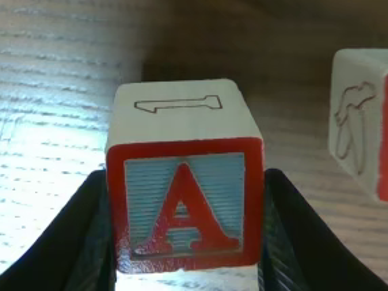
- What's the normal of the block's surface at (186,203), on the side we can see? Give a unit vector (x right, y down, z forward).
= [0.02, 0.37, -0.93]
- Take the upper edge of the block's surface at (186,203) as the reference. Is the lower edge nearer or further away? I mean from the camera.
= further away
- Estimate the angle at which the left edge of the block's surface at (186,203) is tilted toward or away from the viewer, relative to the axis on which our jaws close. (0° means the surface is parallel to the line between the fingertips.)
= 0°
